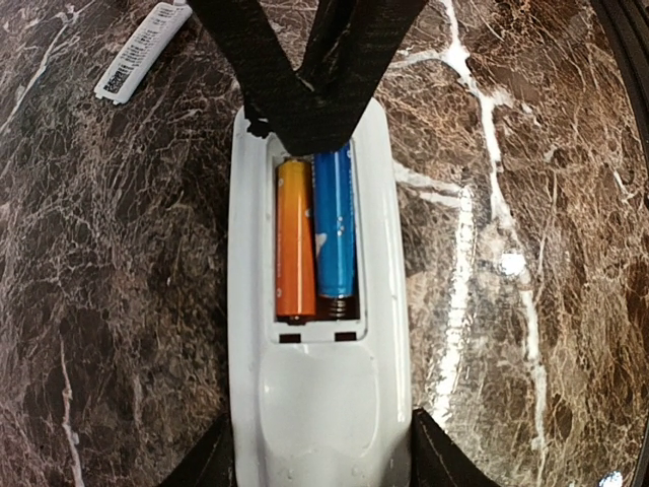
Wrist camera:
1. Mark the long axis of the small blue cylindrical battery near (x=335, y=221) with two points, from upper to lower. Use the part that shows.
(x=332, y=144) and (x=337, y=297)
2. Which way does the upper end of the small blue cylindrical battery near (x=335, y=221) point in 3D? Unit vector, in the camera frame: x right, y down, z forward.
[-0.02, -0.99, 0.15]
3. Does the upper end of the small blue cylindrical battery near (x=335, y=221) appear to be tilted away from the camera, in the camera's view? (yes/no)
Yes
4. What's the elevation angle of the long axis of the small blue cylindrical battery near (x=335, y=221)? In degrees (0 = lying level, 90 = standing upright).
5°
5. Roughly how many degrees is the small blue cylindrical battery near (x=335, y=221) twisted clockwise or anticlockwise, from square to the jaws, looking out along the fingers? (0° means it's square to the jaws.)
0°
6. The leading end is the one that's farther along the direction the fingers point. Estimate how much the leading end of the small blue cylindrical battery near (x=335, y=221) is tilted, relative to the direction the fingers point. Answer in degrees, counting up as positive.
57
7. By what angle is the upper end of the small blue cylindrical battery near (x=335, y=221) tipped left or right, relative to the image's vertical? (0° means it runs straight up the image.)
2° left
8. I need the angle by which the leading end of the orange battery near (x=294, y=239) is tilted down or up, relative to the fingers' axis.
52° up
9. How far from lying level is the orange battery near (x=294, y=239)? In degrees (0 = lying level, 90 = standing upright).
0°
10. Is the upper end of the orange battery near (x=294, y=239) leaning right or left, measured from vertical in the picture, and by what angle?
0°
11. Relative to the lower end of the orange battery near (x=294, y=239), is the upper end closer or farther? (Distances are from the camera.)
Farther
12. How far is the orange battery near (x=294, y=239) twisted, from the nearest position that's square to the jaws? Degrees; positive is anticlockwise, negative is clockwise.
0
